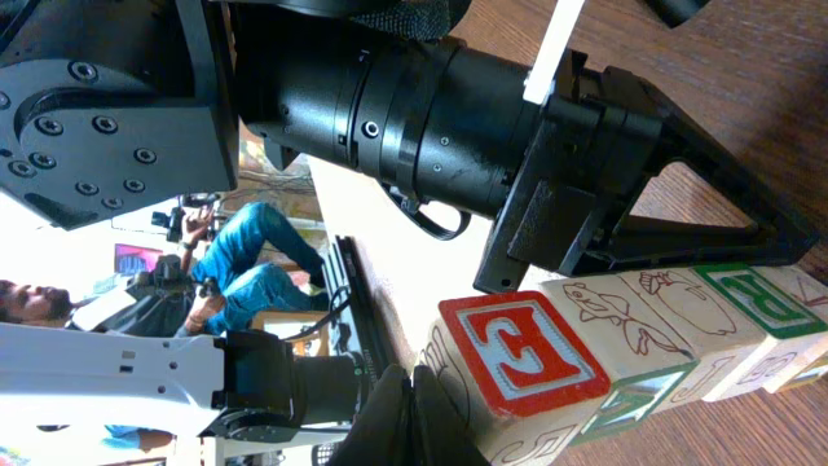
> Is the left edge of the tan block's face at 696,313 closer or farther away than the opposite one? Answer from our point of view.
closer
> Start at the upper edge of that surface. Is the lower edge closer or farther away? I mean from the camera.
closer
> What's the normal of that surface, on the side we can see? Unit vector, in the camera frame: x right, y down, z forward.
x=0.21, y=-0.79, z=-0.57
